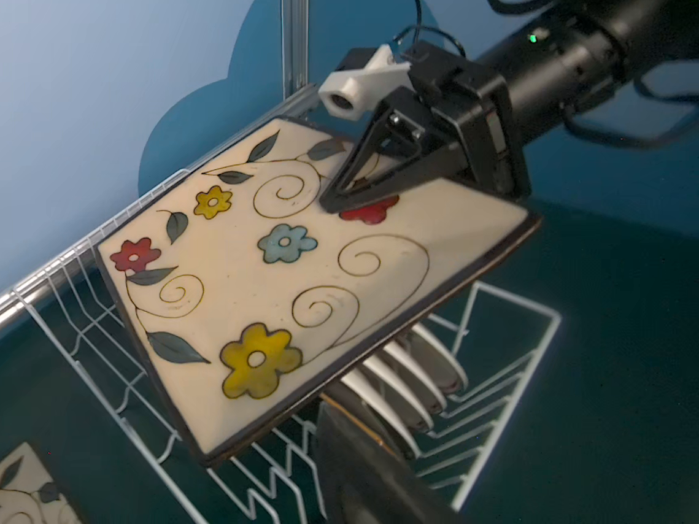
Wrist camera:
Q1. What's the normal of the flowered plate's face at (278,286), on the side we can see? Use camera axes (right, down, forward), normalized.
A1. x=-0.15, y=-0.62, z=-0.77

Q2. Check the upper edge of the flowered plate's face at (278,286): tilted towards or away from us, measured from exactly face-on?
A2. away

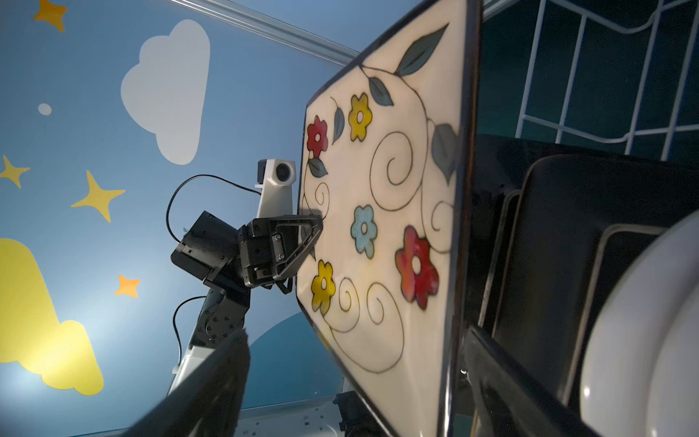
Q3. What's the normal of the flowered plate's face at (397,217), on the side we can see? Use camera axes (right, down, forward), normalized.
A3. x=-0.87, y=-0.02, z=-0.49

